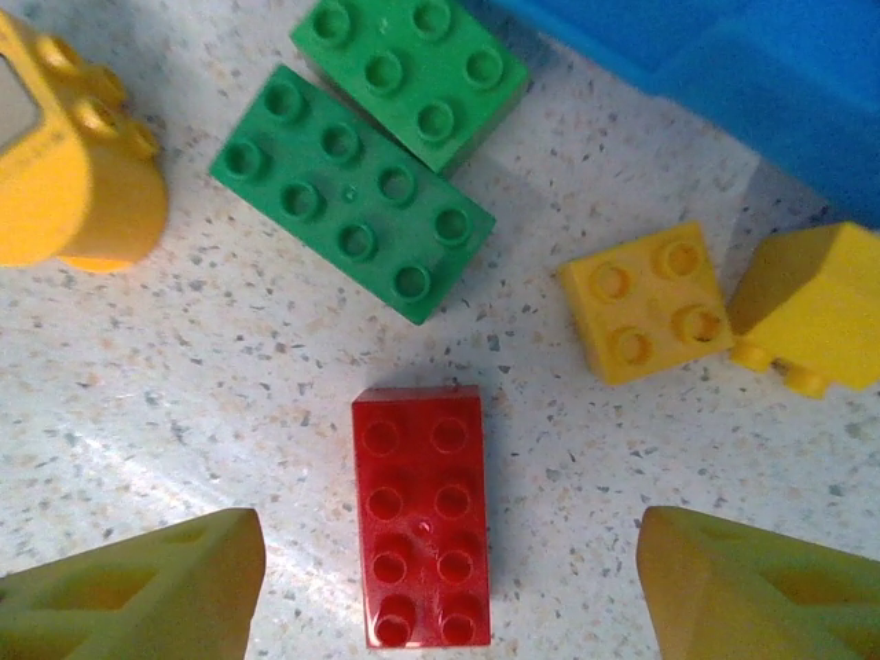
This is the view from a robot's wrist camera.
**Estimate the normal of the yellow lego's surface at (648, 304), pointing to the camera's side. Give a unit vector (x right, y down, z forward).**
[-0.07, 0.06, -1.00]

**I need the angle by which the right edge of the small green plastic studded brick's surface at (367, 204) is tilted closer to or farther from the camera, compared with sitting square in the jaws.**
Closer to the camera by 2 deg.

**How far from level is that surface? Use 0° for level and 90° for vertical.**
1 deg.

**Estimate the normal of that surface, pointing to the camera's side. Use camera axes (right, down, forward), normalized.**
[-0.05, 0.06, -1.00]

